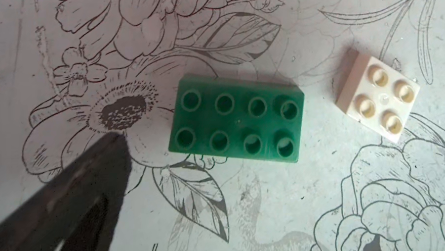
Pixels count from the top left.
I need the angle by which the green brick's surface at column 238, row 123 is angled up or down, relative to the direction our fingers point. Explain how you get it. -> Normal (right, down, forward): (-0.02, 0.31, -0.95)
Fingers: (0.15, -0.77, 0.62)
Result: up by 33°
